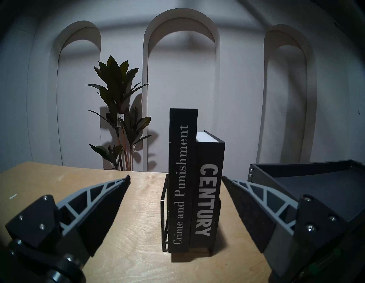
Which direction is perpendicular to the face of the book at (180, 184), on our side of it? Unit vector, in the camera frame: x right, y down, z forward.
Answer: [0.06, 0.20, -0.98]
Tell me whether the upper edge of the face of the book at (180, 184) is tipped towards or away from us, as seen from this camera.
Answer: towards
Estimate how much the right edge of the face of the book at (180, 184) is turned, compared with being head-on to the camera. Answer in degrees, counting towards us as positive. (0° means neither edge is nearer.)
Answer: -3
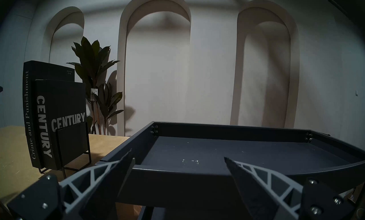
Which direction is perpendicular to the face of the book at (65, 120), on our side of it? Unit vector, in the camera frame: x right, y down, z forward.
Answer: [1.00, 0.06, 0.04]
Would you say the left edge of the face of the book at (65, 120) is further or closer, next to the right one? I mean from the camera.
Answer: closer
